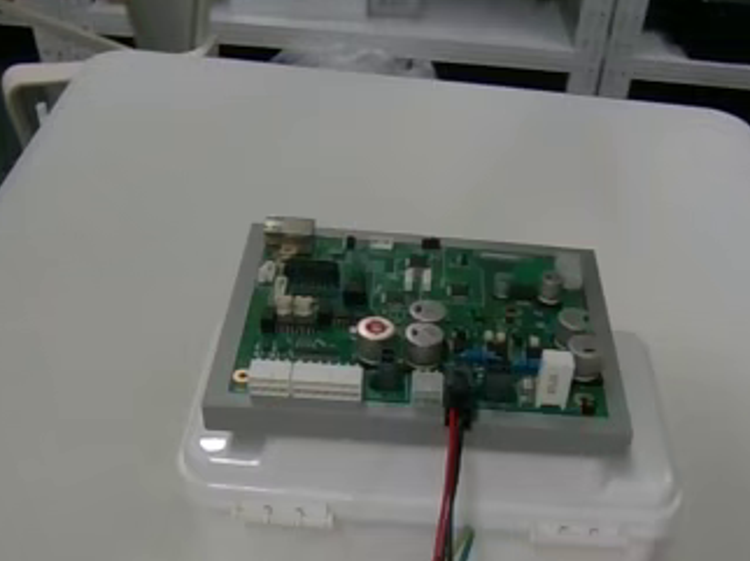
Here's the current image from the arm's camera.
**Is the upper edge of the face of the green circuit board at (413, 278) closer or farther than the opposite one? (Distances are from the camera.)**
Farther.

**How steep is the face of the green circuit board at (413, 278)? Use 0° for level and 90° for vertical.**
1 degree.

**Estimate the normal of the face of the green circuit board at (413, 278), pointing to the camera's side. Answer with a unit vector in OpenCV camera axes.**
x=0.02, y=-0.84, z=-0.53

